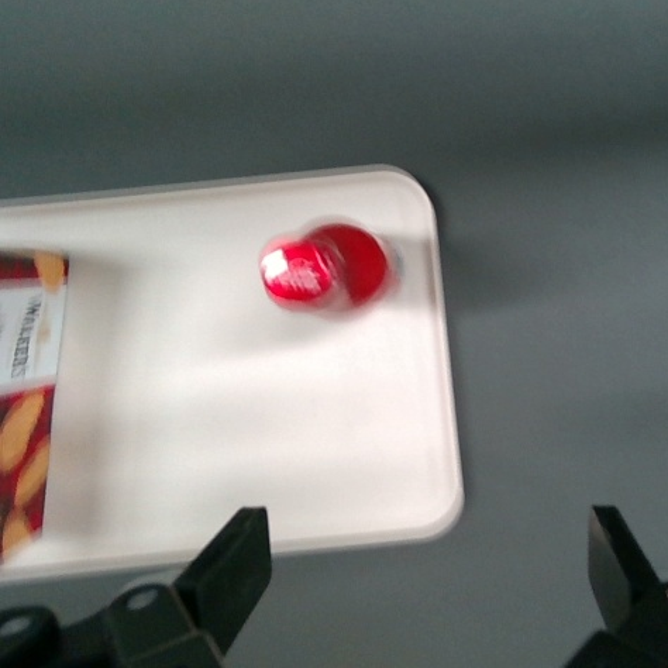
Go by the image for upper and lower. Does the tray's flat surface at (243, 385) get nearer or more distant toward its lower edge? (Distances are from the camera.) more distant
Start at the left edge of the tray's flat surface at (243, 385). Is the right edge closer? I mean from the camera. yes
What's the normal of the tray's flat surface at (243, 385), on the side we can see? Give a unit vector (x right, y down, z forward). x=-0.18, y=0.08, z=-0.98
